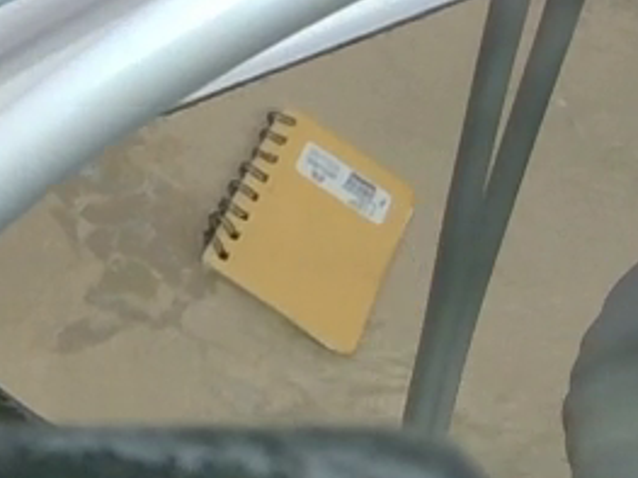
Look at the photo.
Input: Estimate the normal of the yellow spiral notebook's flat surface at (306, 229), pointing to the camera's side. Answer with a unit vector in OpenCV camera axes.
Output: (0.52, -0.29, -0.80)
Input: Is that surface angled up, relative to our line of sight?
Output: yes
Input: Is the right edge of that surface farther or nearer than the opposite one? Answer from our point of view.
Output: farther
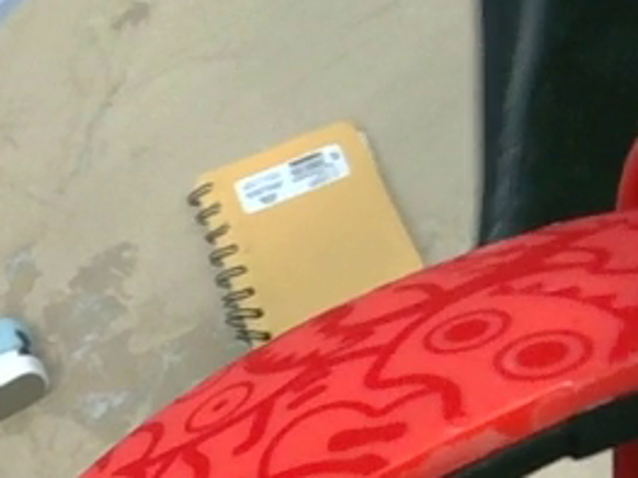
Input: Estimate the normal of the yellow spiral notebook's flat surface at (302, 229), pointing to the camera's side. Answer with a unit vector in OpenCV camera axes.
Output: (-0.06, -0.54, -0.84)
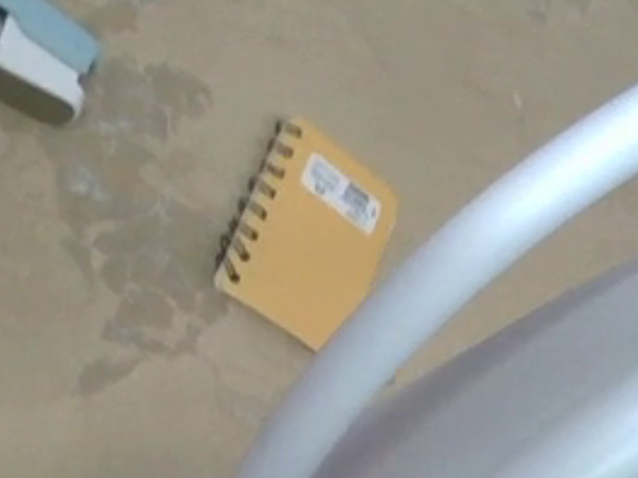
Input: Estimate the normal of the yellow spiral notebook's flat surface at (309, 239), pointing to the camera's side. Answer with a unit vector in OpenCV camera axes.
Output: (0.58, -0.22, -0.78)
